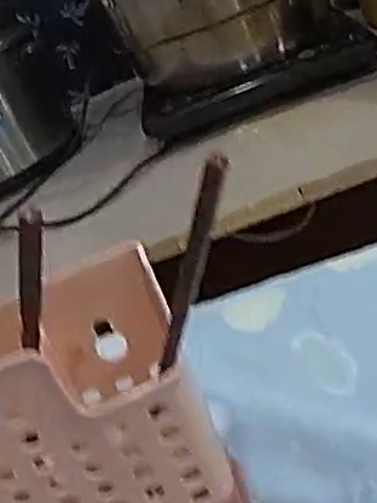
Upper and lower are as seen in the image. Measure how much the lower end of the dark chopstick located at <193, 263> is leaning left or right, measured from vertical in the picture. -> 14° left
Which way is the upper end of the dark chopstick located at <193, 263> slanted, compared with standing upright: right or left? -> right
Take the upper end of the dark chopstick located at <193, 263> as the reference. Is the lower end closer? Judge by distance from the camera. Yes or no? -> no
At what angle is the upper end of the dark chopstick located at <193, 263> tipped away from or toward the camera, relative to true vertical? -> 25° toward the camera
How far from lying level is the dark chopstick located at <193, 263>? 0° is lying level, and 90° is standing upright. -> 55°
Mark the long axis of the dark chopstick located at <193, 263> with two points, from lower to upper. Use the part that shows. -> <165, 374> and <220, 152>
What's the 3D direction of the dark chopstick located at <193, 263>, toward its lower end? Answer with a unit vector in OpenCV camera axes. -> x=-0.17, y=0.71, z=0.68
